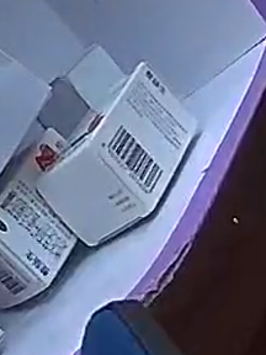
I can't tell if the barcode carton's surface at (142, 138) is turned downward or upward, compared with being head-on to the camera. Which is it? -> upward
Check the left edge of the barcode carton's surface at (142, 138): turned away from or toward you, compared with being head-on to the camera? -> toward me
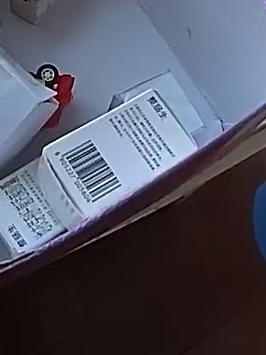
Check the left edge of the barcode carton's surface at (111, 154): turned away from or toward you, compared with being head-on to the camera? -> toward me
